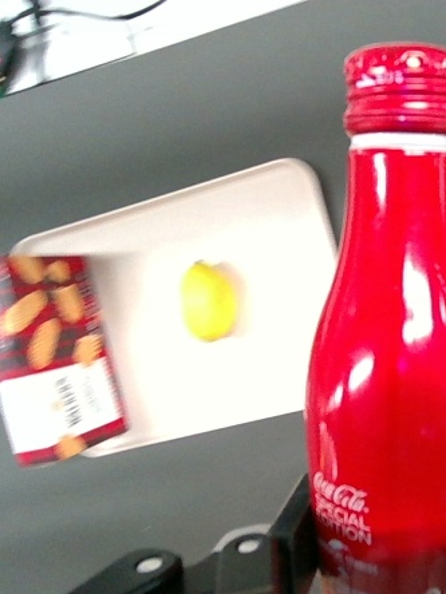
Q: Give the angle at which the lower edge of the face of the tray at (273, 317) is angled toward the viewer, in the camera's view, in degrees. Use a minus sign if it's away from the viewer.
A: -7
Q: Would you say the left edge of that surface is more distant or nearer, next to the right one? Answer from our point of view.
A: More distant
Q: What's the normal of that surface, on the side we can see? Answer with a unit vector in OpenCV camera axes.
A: x=-0.47, y=0.07, z=-0.88
